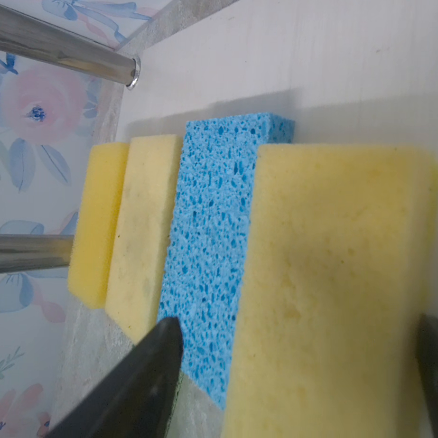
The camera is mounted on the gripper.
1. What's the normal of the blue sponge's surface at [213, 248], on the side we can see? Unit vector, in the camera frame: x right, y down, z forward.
x=-0.83, y=-0.03, z=-0.56
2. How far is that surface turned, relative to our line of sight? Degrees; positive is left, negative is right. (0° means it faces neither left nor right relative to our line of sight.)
57
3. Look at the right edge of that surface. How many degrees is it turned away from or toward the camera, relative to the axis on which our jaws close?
Toward by 43°
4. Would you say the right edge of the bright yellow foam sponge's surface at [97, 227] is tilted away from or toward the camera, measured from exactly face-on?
Toward
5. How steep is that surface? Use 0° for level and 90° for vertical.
4°
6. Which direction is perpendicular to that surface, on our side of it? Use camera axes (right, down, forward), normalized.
x=-0.79, y=-0.04, z=-0.62
